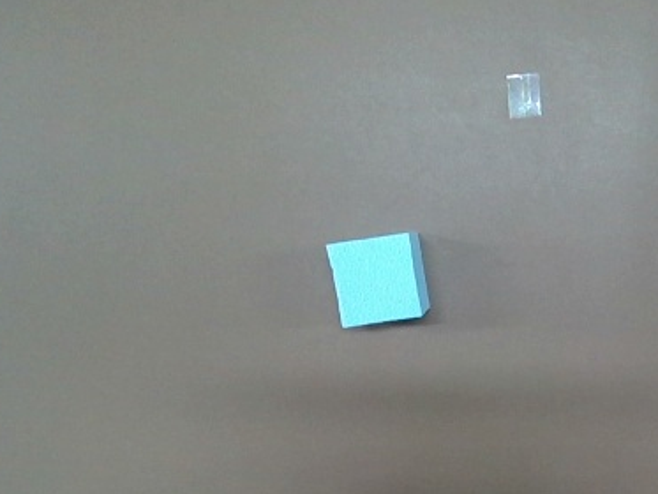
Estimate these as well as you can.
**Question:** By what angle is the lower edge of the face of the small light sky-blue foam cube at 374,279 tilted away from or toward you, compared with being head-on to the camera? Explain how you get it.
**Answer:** Normal (right, down, forward): (-0.26, 0.02, -0.97)
Result: 3 deg away

